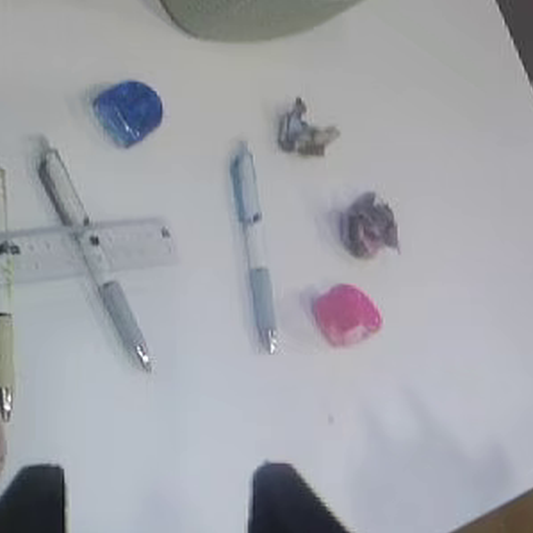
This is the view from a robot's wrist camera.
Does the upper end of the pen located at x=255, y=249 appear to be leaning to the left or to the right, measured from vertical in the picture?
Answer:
to the left
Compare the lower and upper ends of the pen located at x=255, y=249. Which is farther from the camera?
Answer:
the upper end
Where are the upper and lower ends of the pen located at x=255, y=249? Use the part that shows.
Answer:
x=239, y=144 and x=271, y=353
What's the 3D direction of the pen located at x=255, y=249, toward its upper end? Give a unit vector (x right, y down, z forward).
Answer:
x=-0.15, y=-0.95, z=0.28
